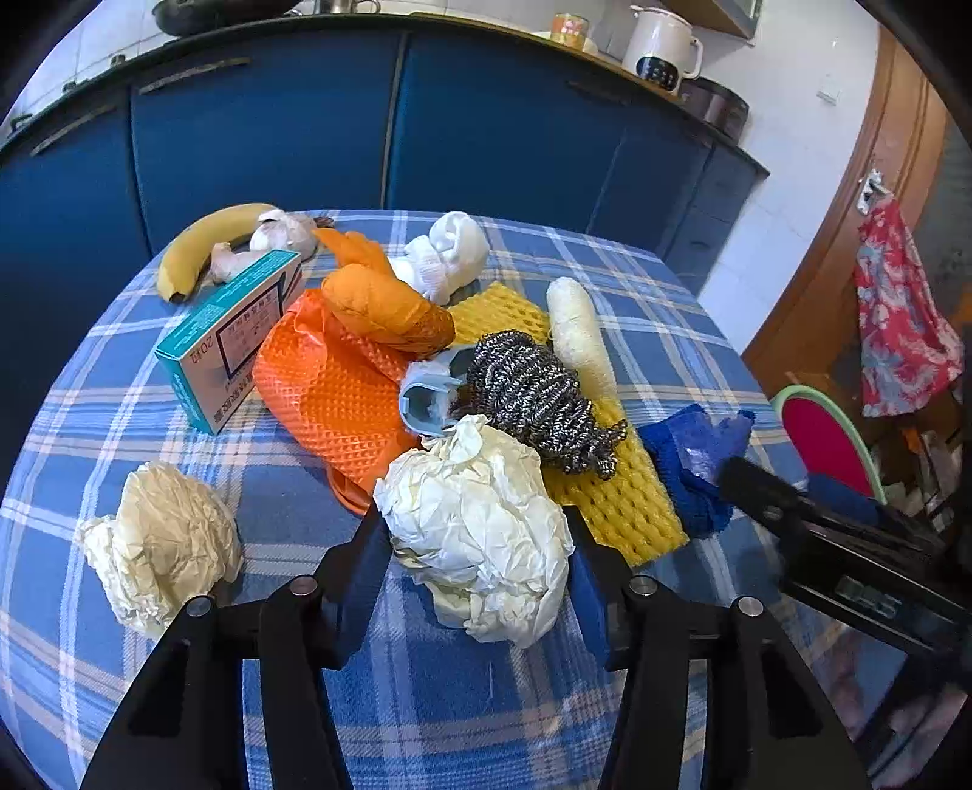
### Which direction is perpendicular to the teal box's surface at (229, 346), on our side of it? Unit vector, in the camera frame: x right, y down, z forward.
(0.95, 0.31, -0.02)

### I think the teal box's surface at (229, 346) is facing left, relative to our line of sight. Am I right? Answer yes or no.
No.

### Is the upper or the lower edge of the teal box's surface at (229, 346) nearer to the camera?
The upper edge.

